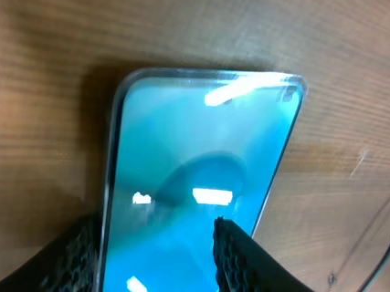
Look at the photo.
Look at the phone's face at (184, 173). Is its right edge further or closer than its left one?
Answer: Further.
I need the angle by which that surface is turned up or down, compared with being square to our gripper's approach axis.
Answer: 0 degrees.
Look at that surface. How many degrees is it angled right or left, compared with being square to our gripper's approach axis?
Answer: Right by 25 degrees.
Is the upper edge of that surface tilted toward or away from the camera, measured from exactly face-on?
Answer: Toward.
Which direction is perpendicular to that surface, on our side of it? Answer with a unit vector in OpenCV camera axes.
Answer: [0.50, 0.45, -0.73]
